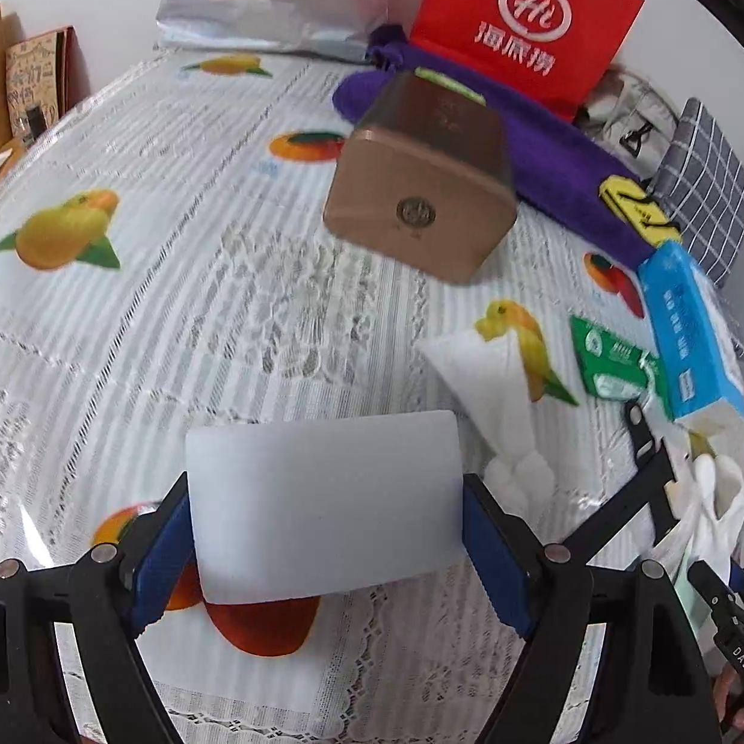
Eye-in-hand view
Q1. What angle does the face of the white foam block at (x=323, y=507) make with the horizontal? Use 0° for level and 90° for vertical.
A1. 11°

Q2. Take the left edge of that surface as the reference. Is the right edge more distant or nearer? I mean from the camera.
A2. more distant

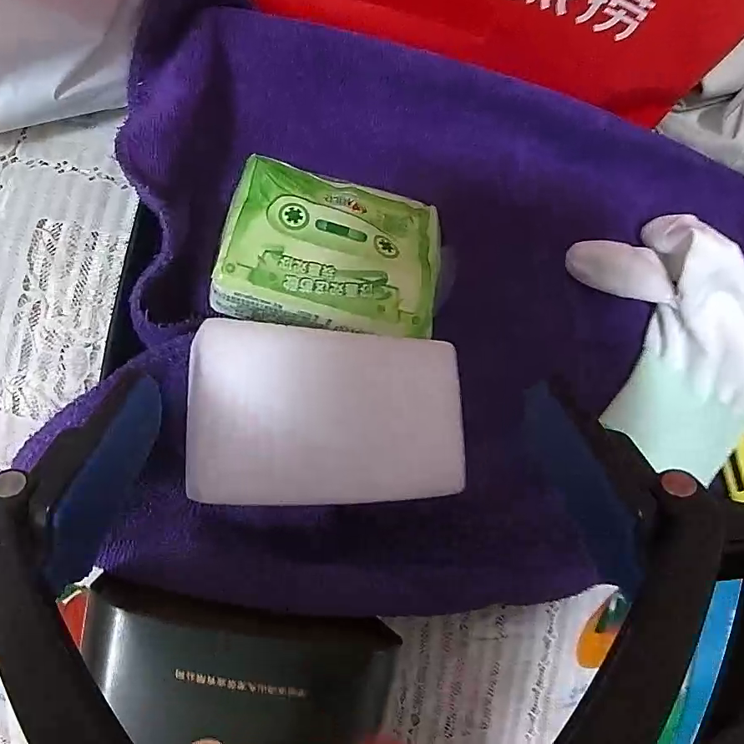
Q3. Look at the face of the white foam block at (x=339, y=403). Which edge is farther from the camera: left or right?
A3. the right edge

